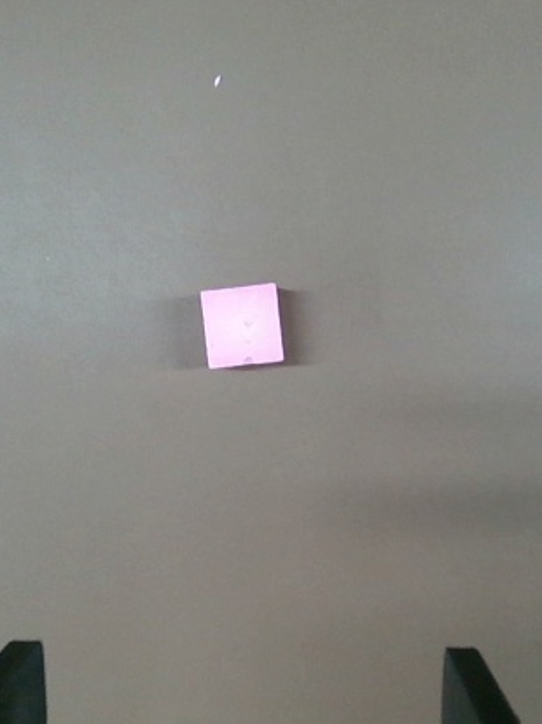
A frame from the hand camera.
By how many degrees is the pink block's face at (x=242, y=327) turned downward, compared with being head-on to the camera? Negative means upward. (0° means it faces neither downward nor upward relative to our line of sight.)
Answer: 1
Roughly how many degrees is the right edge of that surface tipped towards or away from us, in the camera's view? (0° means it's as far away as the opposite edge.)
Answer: towards us by 2 degrees
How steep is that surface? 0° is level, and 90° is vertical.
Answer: 0 degrees
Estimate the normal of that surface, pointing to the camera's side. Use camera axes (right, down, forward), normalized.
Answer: x=0.00, y=0.06, z=-1.00
